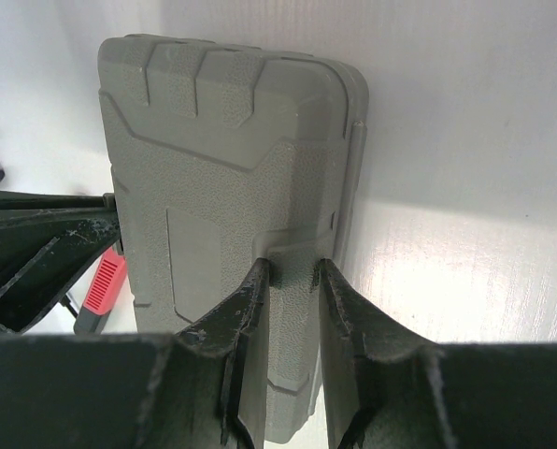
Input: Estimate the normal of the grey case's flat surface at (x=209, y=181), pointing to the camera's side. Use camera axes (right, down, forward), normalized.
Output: [-0.53, 0.38, -0.76]
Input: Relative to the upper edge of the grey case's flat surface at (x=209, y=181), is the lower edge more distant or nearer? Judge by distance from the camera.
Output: More distant.
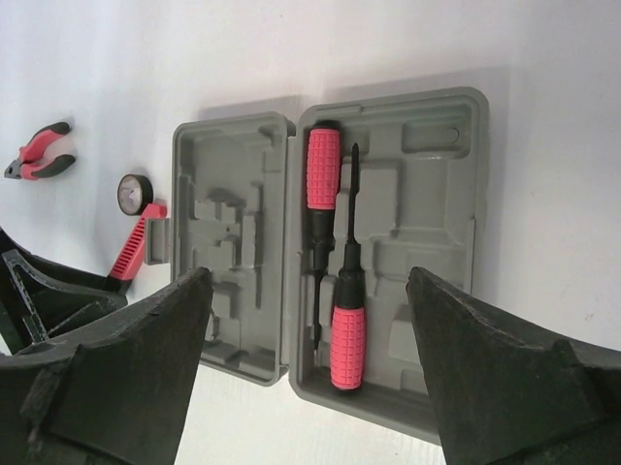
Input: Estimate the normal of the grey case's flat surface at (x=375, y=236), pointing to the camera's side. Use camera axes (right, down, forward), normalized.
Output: [-0.46, 0.04, -0.89]
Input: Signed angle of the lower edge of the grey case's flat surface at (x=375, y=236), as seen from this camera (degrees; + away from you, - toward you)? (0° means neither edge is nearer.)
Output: 3
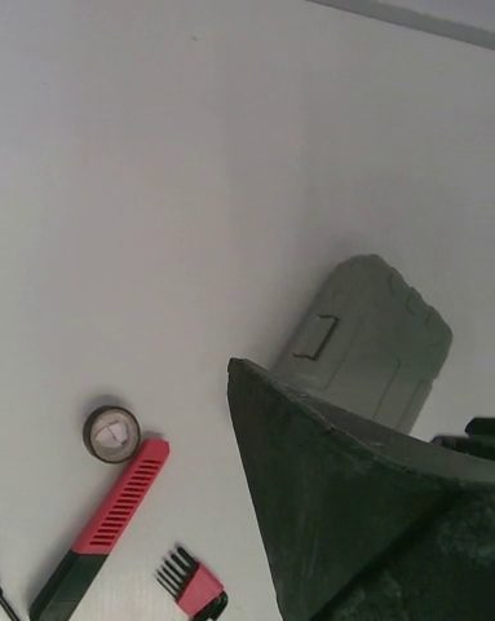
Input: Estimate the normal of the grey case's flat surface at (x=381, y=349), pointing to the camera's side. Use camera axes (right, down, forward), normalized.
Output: [0.58, -0.13, -0.80]
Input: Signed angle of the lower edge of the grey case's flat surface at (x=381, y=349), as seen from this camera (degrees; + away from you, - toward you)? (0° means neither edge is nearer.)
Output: -6
